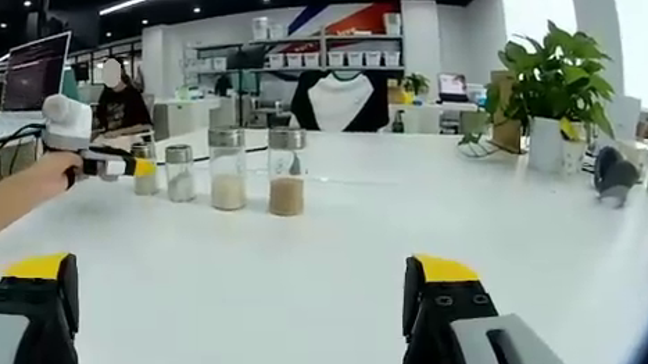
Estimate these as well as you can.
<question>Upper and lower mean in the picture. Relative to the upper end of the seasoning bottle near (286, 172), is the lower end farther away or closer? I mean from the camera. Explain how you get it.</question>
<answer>Ends: lower (286, 216); upper (286, 128)
Axis, upper to lower (right, down, forward): x=-0.03, y=0.95, z=0.32
Result: farther away</answer>
